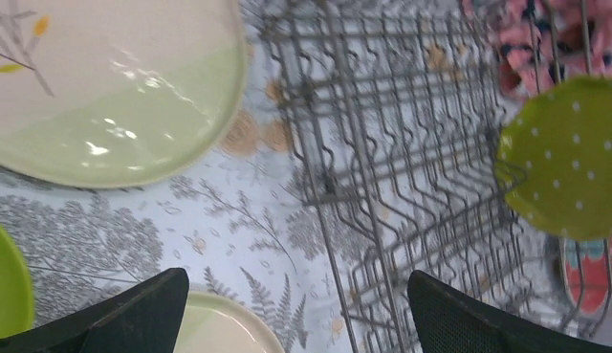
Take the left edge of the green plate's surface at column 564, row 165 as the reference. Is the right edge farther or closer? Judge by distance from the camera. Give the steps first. Normal (right, down, forward): [-0.80, 0.18, -0.57]
Result: Closer
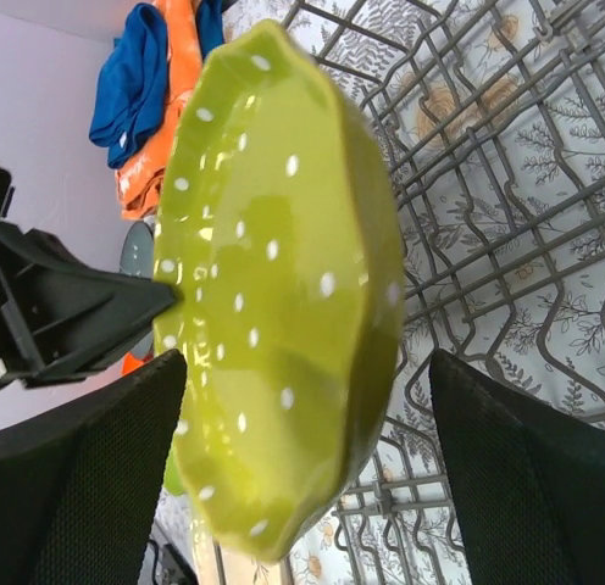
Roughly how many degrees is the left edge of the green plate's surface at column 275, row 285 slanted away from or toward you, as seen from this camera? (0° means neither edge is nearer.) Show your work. Normal (right, down, forward): [-0.88, -0.01, -0.47]
Result: 65° away from me
